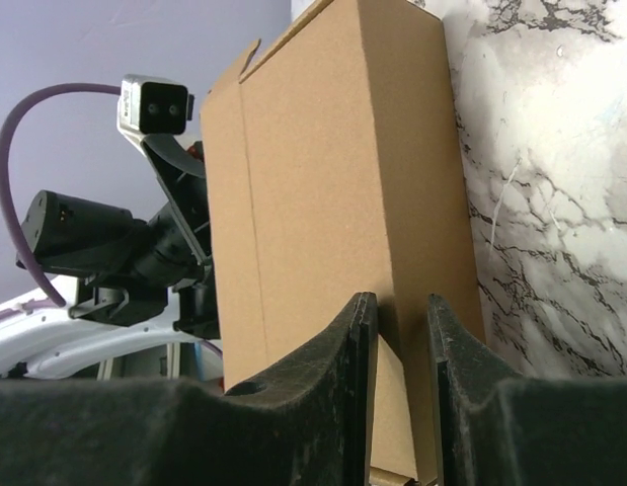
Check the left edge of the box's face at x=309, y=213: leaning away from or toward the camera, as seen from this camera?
Away.
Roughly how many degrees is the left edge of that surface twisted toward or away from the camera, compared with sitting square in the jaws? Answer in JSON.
{"direction": "away", "degrees": 44}
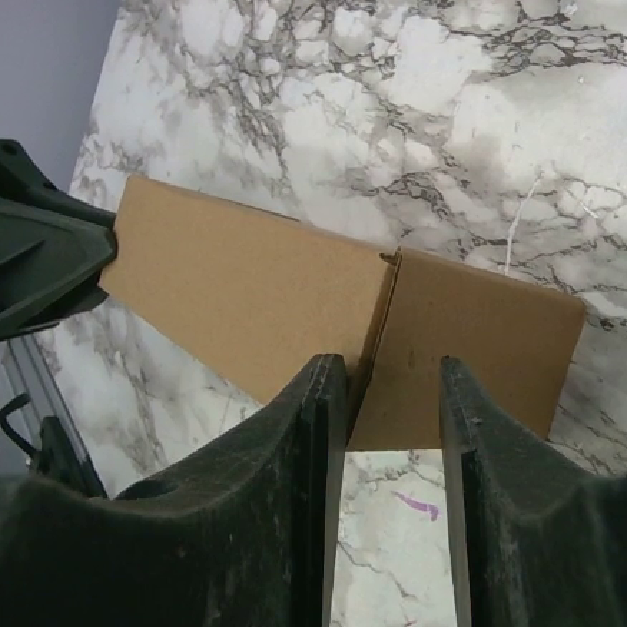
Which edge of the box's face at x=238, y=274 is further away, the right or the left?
Left.
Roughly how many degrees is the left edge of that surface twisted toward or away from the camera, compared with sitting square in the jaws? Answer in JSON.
{"direction": "away", "degrees": 42}
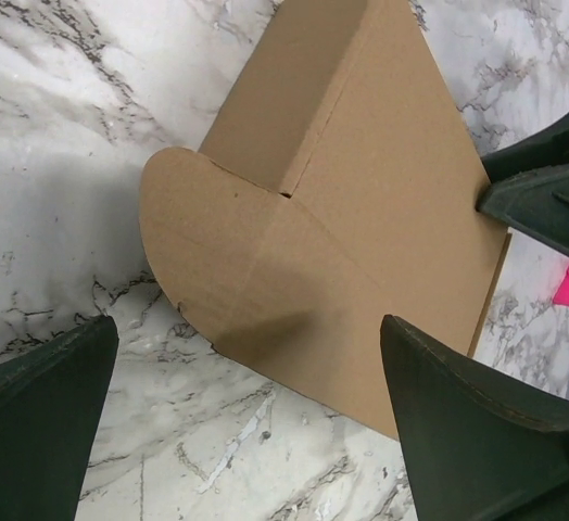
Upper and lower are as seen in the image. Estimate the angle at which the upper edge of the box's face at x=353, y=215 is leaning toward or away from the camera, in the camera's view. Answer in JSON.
{"direction": "toward", "degrees": 9}
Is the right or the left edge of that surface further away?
Right.
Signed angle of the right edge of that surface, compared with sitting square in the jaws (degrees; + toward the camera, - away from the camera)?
-44
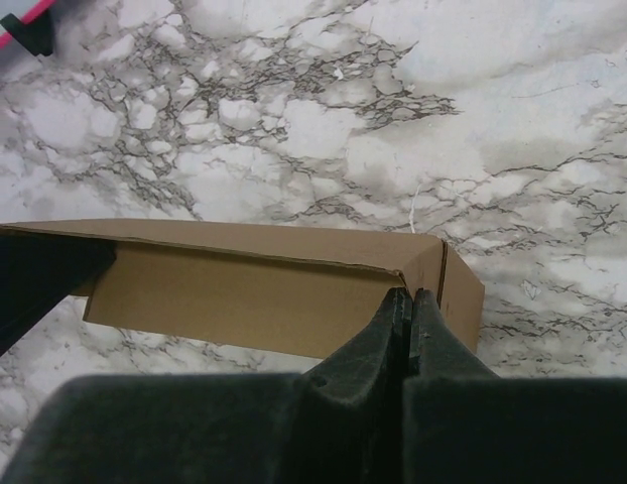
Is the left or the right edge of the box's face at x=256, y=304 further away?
Left.
